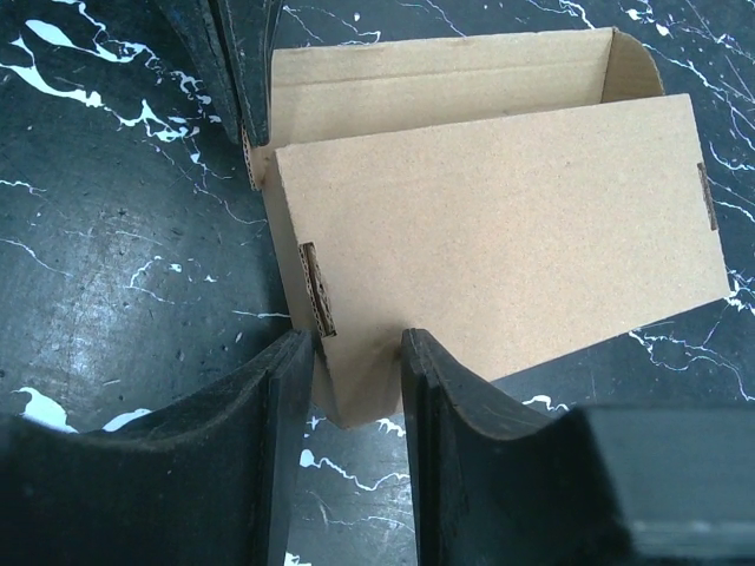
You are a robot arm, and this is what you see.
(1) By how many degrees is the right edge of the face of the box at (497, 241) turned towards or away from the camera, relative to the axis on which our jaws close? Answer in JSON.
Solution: {"direction": "away", "degrees": 17}
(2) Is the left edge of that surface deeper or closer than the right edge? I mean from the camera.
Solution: closer
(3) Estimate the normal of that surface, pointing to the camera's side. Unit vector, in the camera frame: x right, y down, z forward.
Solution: (0.32, -0.03, -0.95)
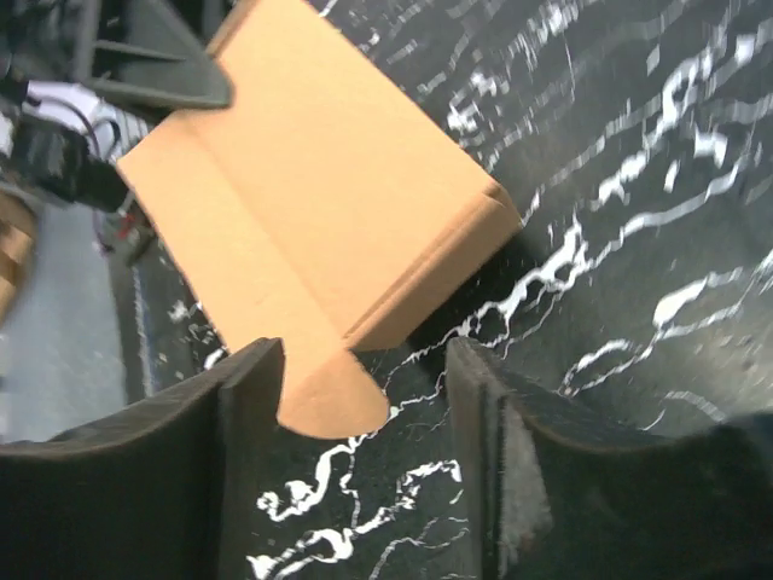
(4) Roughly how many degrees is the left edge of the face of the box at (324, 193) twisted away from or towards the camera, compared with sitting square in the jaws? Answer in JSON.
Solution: {"direction": "away", "degrees": 26}
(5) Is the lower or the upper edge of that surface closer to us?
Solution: lower
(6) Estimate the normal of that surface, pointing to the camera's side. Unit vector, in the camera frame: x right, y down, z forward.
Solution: (-0.42, -0.11, -0.90)
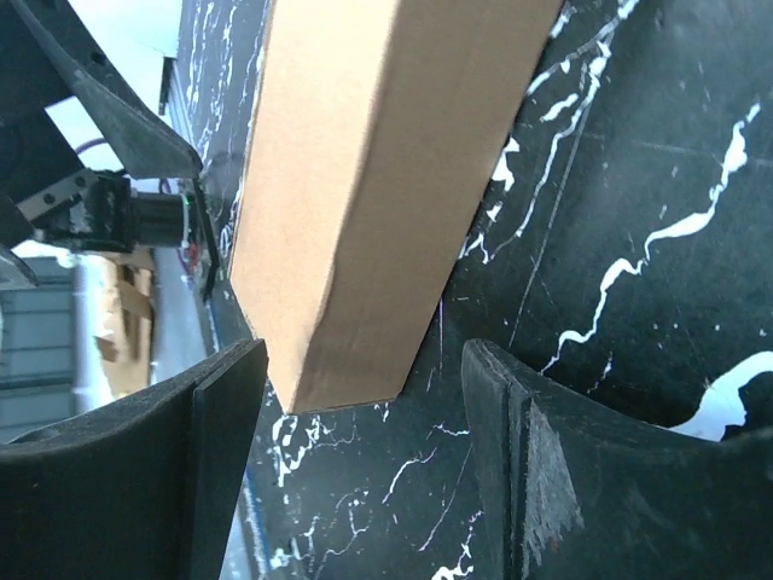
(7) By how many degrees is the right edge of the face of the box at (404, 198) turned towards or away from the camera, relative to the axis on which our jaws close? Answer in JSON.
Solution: {"direction": "away", "degrees": 26}
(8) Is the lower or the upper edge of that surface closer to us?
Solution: upper
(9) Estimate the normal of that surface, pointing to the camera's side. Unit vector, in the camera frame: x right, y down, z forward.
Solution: (0.45, 0.54, -0.71)
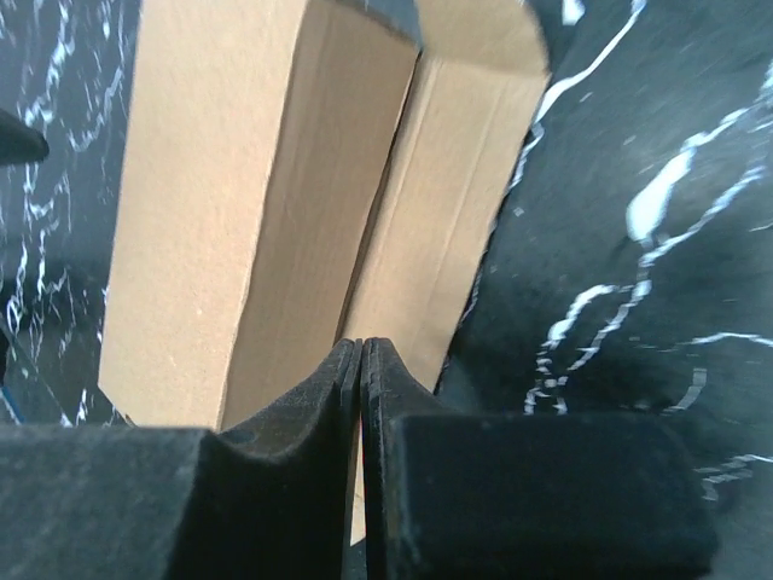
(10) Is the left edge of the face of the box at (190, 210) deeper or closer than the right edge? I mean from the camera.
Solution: deeper
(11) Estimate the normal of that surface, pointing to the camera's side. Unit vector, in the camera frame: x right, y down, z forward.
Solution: (-0.60, 0.07, -0.80)
